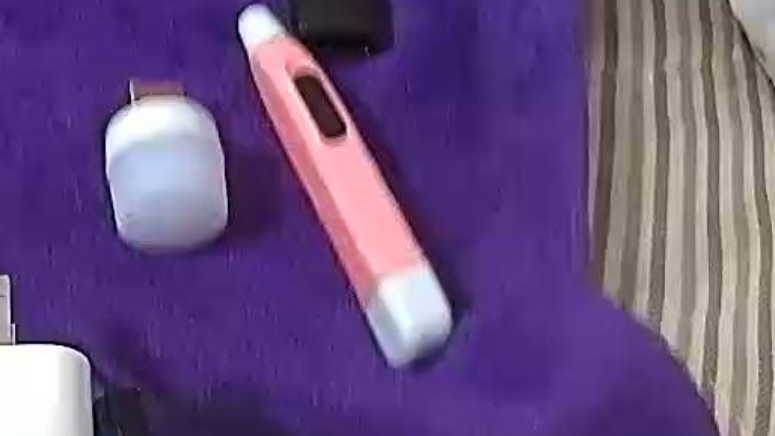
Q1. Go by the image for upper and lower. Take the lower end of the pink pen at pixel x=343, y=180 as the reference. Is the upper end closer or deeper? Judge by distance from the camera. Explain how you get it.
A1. Ends: upper x=247, y=8; lower x=430, y=355
Axis, lower to upper (right, down, forward): (-0.43, -0.79, 0.43)
Result: deeper

